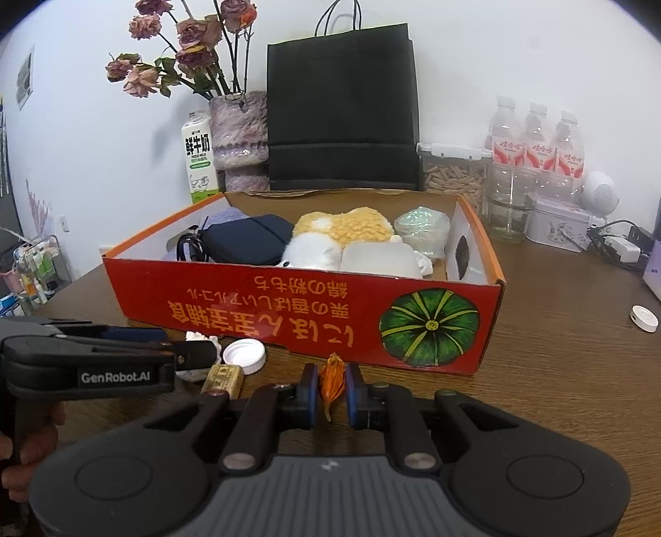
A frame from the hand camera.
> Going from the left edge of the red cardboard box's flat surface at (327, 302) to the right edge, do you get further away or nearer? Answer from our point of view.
nearer
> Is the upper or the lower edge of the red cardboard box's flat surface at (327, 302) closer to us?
upper
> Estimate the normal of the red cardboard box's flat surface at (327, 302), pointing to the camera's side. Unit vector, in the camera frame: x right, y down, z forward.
x=-0.27, y=0.48, z=-0.84
